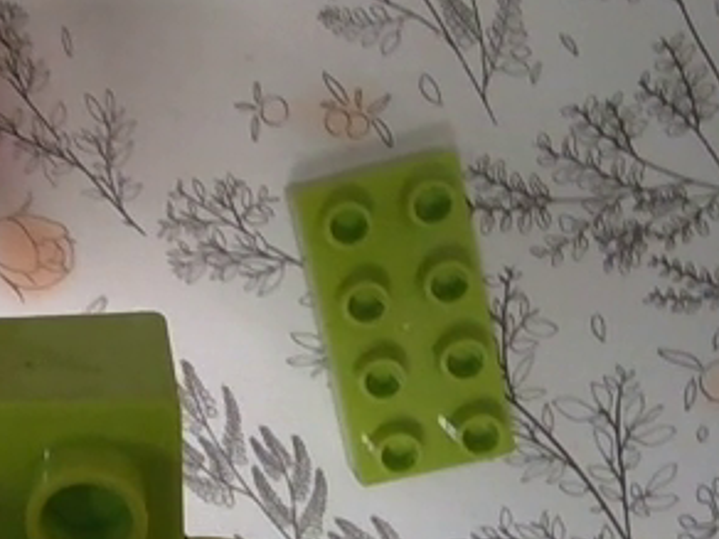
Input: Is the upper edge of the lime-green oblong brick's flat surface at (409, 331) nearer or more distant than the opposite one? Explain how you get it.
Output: Normal (right, down, forward): x=0.26, y=0.22, z=-0.94
Result: nearer
